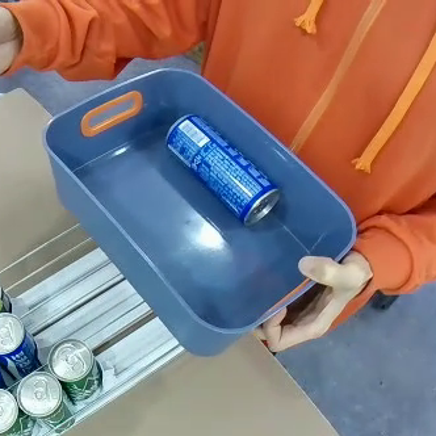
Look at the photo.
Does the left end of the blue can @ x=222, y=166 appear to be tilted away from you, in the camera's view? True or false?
true
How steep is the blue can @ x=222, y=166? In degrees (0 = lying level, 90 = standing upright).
2°
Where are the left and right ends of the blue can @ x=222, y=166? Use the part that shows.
x=176, y=121 and x=267, y=212
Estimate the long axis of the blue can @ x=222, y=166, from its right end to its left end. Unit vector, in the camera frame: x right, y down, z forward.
[-0.64, -0.70, 0.32]
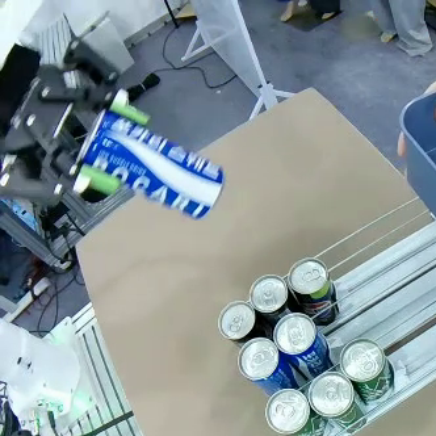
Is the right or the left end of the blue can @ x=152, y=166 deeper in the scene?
right
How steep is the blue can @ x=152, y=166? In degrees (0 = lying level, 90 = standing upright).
58°
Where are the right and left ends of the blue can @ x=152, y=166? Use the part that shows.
x=216, y=199 and x=89, y=133
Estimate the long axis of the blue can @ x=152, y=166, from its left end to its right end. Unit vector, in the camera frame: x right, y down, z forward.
[0.81, 0.40, 0.42]
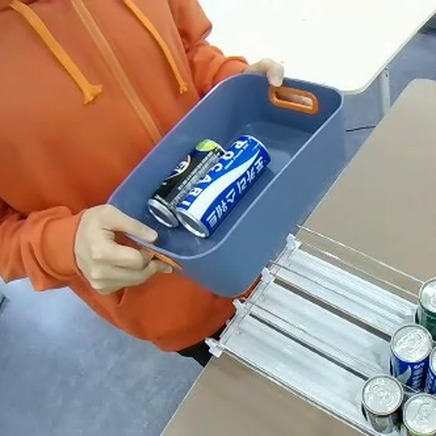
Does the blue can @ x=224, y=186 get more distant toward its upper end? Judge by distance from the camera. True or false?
true
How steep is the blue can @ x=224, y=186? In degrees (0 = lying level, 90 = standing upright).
0°
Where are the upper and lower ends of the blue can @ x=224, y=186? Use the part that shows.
x=261, y=143 and x=188, y=230
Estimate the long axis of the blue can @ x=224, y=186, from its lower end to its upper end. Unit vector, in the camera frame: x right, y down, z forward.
[0.59, -0.73, 0.35]
